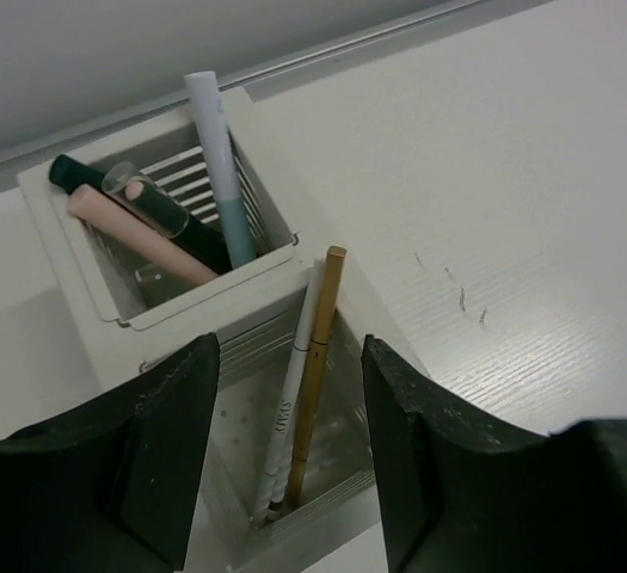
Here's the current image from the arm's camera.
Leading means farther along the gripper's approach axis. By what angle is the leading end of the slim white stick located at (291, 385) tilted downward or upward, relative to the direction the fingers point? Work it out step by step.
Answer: Ends: upper (321, 259); lower (258, 524)
Axis, lower to upper (right, down, forward): x=0.20, y=-0.86, z=-0.48
Fingers: x=-0.01, y=-0.76, z=0.65
Result: 69 deg up
